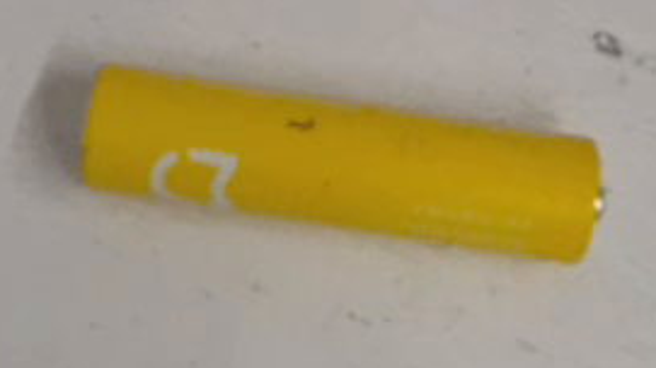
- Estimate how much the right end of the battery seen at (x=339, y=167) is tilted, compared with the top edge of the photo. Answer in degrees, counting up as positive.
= -9
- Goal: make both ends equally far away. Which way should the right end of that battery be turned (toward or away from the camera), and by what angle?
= Turn it toward the camera by 4°.
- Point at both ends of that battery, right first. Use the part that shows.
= (x=600, y=210) and (x=85, y=126)
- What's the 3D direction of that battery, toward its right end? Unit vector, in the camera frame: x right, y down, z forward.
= x=0.99, y=0.14, z=0.06
